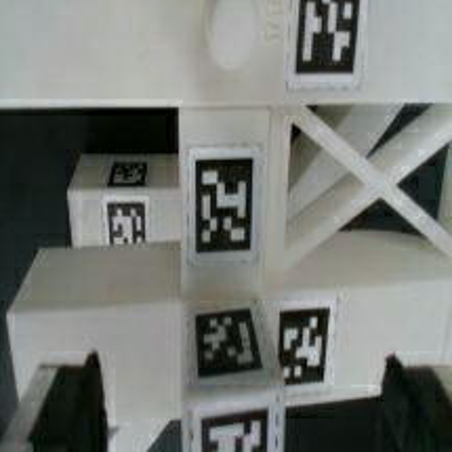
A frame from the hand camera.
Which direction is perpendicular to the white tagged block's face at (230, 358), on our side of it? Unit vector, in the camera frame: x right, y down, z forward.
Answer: [-0.01, -0.91, -0.41]
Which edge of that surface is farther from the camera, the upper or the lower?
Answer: Upper.
